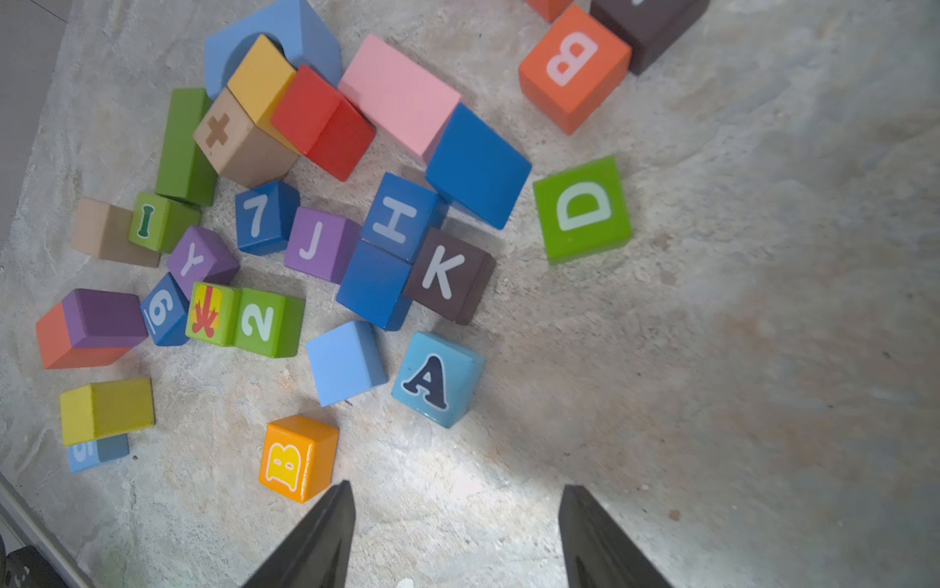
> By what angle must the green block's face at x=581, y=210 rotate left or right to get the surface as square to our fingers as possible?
turn it right by 19 degrees
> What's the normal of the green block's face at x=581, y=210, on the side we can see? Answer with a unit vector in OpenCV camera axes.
[-0.26, -0.07, -0.96]
